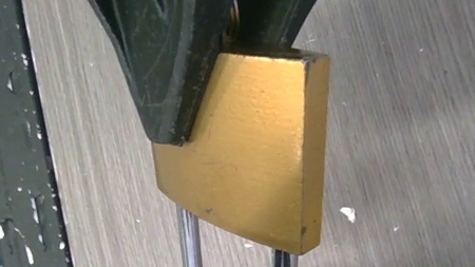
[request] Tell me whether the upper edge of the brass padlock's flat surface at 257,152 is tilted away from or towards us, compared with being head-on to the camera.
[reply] Towards
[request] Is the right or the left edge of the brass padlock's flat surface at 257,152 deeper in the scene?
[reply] Left
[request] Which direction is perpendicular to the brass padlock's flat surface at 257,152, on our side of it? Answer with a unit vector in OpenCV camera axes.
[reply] (-0.62, 0.24, -0.75)
